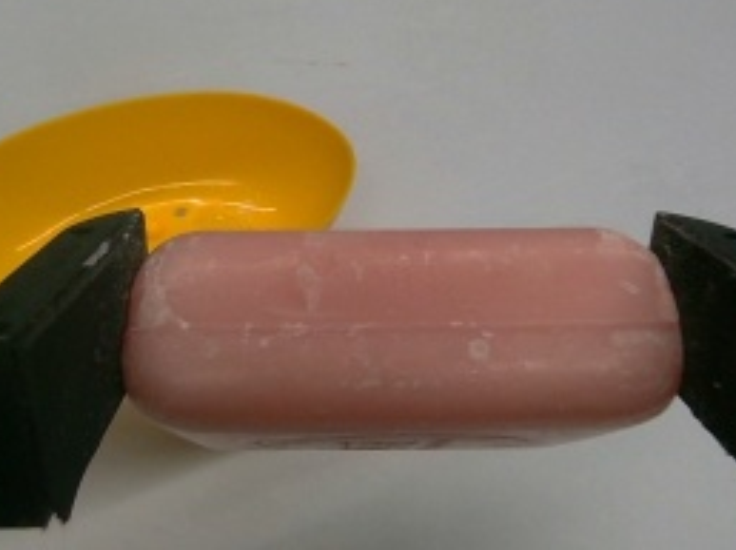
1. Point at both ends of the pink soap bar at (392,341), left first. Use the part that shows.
(125,347) and (679,333)
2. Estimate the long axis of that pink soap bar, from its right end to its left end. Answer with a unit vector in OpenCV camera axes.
x=-1.00, y=0.03, z=-0.06
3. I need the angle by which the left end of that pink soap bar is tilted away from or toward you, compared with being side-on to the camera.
Toward by 6 deg.
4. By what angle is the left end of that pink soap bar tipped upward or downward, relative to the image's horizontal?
Down by 1 deg.
